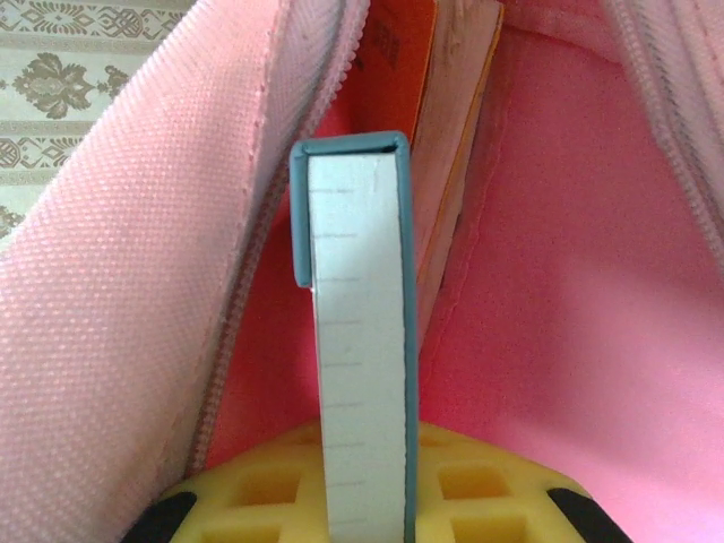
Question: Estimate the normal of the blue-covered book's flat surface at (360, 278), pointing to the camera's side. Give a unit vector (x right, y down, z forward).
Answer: (0.13, 0.07, -0.99)

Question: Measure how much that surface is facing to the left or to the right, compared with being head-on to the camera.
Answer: 7° right

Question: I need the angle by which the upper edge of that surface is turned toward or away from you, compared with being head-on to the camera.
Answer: 5° toward

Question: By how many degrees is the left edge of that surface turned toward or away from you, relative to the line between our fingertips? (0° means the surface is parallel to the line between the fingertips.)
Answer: 8° toward

